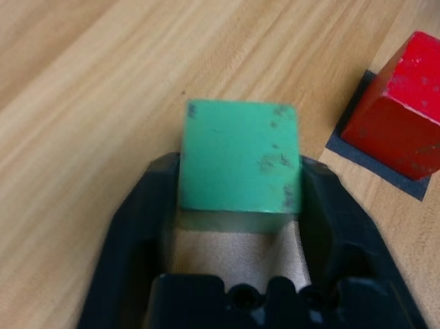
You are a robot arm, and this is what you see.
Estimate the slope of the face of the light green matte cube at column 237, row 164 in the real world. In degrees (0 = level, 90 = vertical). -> 3°
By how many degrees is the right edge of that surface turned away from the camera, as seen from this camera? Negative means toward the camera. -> 6
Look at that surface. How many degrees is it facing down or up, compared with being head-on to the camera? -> up by 19°
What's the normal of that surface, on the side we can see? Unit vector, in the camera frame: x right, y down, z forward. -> [0.05, -0.32, -0.95]
